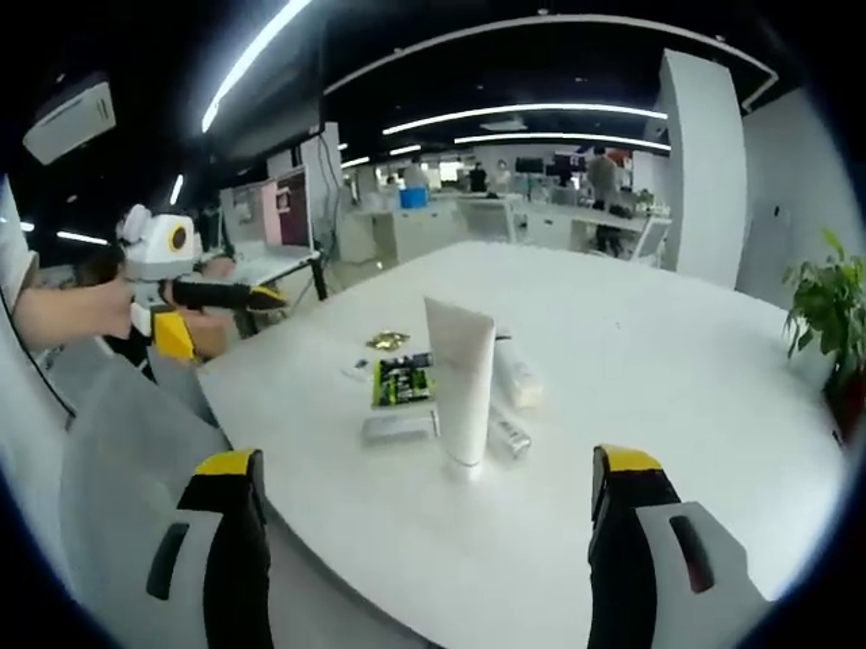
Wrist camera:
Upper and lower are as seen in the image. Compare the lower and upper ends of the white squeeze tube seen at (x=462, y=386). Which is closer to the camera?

Upper

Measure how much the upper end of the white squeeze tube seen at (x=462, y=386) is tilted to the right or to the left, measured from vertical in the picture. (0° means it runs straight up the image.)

Left by 3 degrees

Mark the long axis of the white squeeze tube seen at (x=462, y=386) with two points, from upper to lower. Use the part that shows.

(x=455, y=294) and (x=467, y=478)

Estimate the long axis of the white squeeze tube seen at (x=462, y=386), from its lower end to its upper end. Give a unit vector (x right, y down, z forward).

x=-0.11, y=-0.92, z=-0.38

